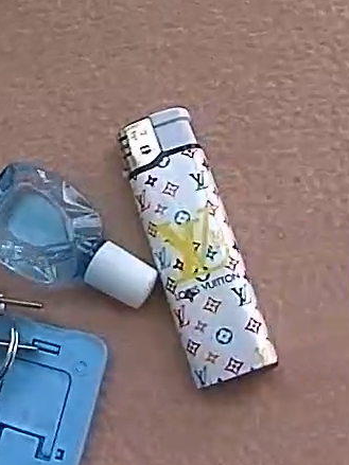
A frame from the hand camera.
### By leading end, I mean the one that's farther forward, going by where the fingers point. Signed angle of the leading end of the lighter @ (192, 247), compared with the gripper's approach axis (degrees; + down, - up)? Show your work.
Ends: upper (148, 114); lower (236, 378)
Axis, lower to upper (right, down, forward): (-0.30, -0.92, 0.26)
Fingers: (-0.03, -0.51, 0.86)
Result: -43

